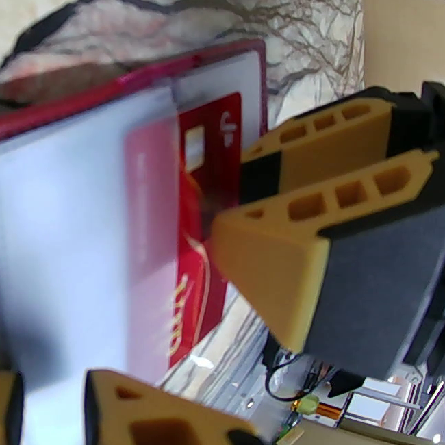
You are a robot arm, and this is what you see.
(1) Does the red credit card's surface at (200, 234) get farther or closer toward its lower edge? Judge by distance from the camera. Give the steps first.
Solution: Normal (right, down, forward): [0.87, 0.25, -0.42]
Result: Farther
